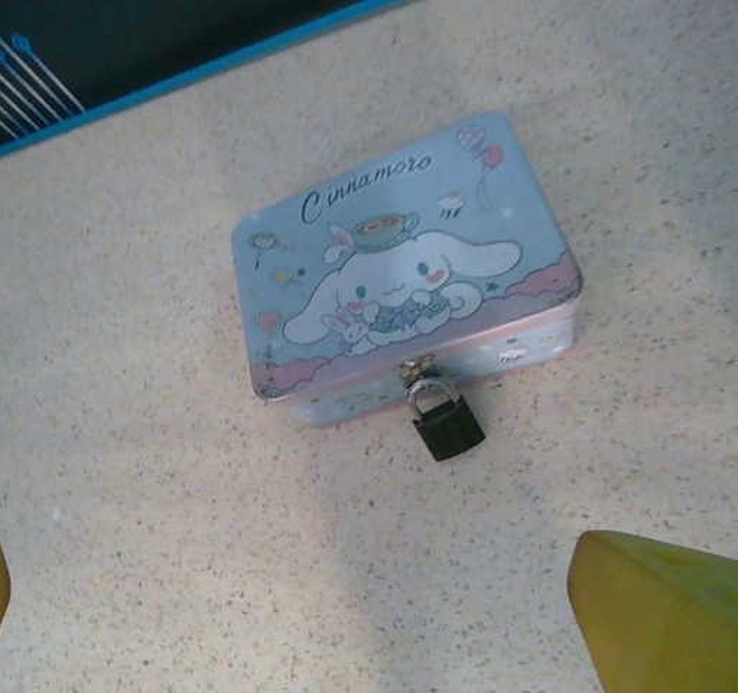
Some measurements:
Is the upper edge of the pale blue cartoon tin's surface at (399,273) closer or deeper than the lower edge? Deeper
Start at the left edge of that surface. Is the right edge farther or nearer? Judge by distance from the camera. Nearer
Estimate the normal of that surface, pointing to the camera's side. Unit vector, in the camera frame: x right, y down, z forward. [-0.28, -0.35, -0.89]
